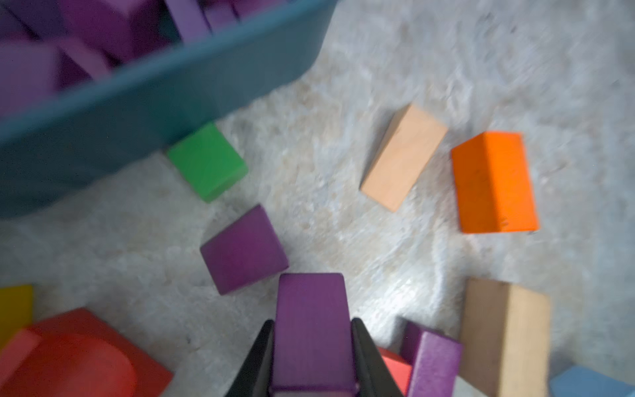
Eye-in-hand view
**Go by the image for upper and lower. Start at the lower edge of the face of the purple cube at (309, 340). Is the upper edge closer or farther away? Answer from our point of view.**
Farther away.

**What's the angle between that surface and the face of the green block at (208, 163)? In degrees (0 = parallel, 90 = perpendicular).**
42°.

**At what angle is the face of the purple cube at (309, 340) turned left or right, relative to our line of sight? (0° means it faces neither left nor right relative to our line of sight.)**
2° right.

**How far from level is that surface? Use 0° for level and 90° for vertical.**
39°.

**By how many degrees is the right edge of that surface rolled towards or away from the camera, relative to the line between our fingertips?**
3° away.

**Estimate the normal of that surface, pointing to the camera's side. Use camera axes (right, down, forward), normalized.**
(0.05, -0.74, -0.67)

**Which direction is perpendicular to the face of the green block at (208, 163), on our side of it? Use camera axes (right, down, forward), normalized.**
(0.20, -0.11, -0.97)

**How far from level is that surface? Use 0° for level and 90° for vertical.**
3°.

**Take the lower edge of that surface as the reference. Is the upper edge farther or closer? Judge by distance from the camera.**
Farther.

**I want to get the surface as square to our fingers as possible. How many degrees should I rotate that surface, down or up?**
Turn it 32° down.

